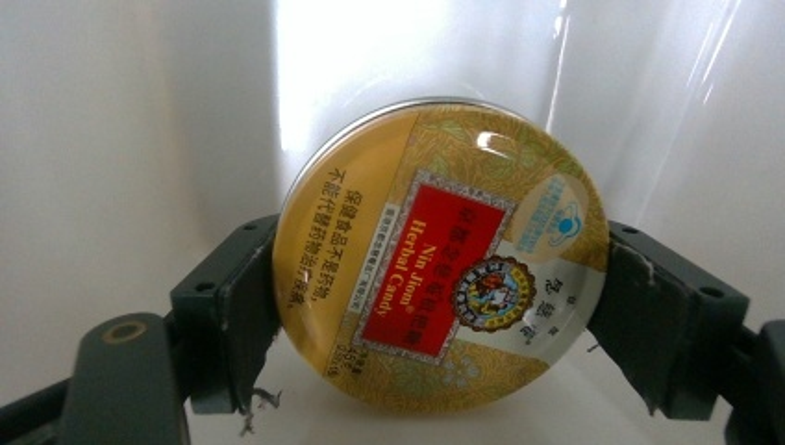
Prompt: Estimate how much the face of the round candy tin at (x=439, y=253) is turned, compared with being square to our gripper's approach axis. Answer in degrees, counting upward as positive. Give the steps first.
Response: Normal (right, down, forward): x=0.04, y=0.33, z=-0.94
Fingers: x=-0.01, y=-0.31, z=0.95
Result: -1

